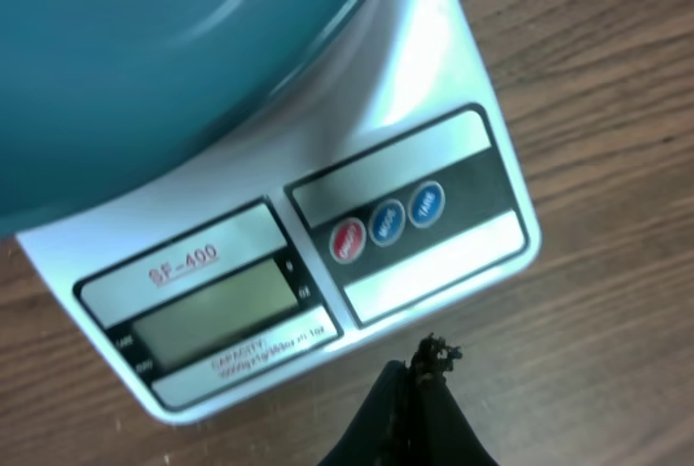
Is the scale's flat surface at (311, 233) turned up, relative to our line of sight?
nope
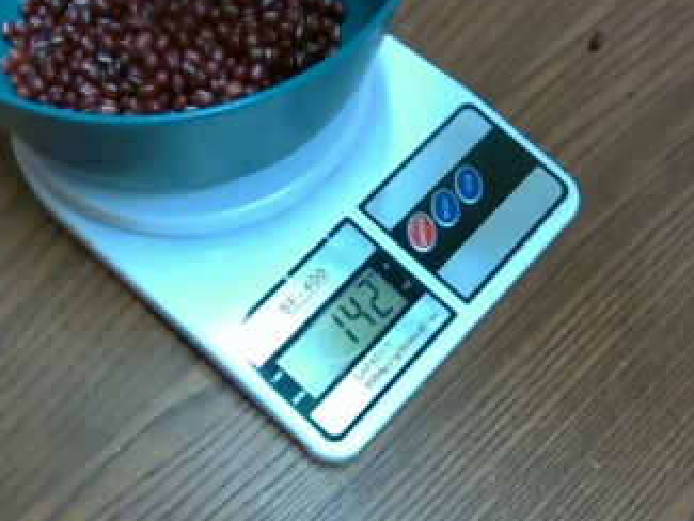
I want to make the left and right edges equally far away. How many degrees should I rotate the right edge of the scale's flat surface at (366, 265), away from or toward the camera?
turn it toward the camera by 10°
